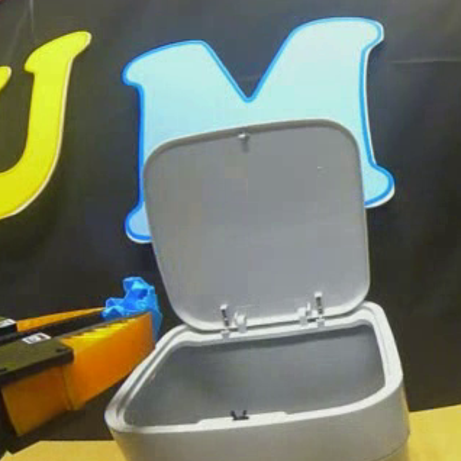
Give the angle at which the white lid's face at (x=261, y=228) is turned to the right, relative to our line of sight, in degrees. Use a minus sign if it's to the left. -9
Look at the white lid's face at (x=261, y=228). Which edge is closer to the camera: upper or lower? Upper
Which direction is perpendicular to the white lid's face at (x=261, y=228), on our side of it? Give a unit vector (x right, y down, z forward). x=-0.22, y=0.21, z=-0.95
